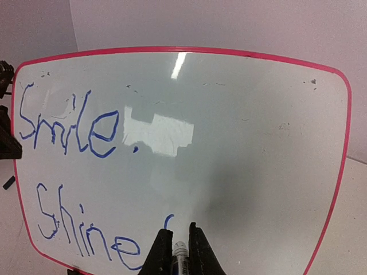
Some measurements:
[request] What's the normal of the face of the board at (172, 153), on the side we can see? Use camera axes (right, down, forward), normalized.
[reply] (-0.10, 0.11, -0.99)
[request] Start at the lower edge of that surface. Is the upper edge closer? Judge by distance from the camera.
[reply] yes
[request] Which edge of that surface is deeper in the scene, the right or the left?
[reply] the left edge
